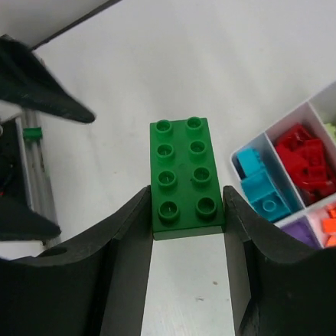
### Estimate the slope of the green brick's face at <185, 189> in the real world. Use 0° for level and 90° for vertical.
27 degrees

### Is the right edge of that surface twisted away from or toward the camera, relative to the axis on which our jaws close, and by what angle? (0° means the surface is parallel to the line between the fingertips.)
0 degrees

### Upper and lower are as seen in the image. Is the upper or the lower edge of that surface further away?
The upper edge

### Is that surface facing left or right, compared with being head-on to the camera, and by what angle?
Left by 4 degrees

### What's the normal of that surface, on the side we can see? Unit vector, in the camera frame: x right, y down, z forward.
(-0.10, -0.60, -0.79)

